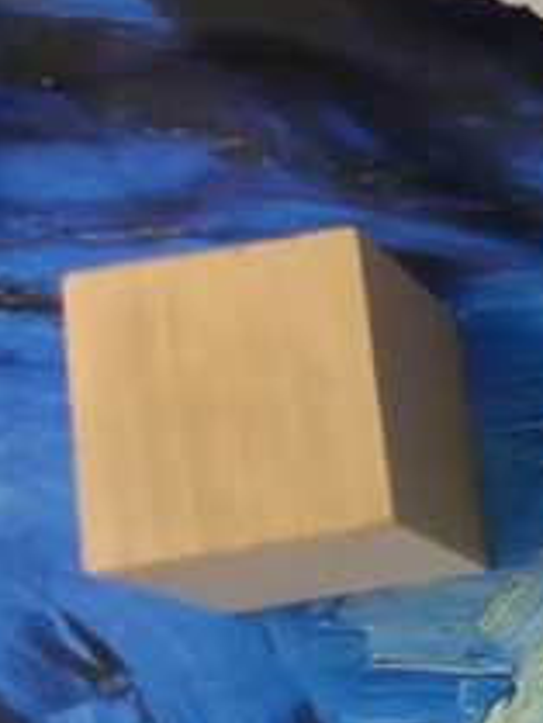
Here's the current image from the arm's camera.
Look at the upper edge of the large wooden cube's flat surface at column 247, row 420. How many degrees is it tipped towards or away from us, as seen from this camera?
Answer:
Away from us by 16 degrees.
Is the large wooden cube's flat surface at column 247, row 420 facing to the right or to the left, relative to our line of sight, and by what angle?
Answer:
To the left by 25 degrees.
